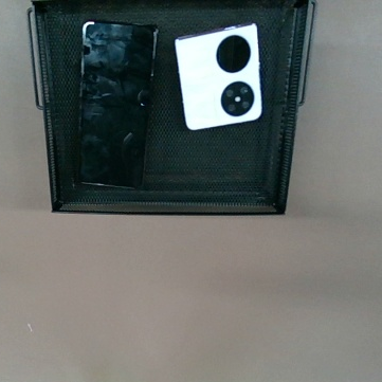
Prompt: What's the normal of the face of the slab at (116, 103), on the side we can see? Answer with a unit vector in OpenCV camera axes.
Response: [0.05, 0.24, -0.97]

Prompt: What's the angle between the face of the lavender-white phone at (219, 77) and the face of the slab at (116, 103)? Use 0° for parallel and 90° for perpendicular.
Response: 3 deg

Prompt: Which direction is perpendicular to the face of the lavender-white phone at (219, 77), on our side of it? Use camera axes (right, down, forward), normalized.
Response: [-0.01, 0.23, -0.97]

